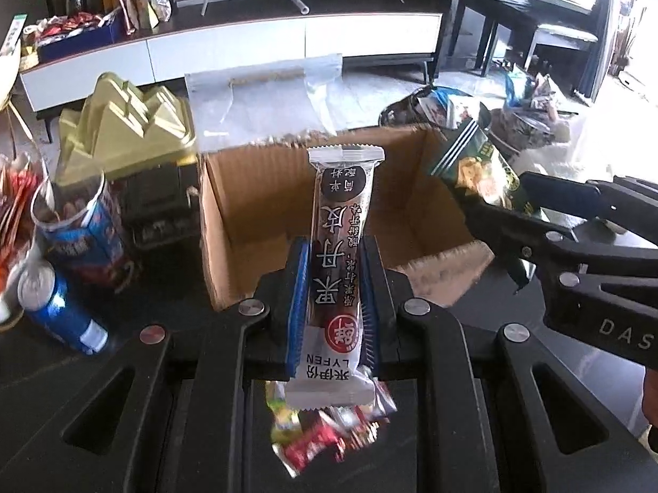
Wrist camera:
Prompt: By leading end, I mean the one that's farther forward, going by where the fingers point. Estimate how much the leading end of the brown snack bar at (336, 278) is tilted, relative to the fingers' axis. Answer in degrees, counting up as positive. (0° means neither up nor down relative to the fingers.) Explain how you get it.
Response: Ends: upper (345, 143); lower (326, 411)
Axis, lower to upper (right, down, forward): (0.08, -0.96, 0.26)
Fingers: (0.00, -0.50, 0.87)
Result: 45

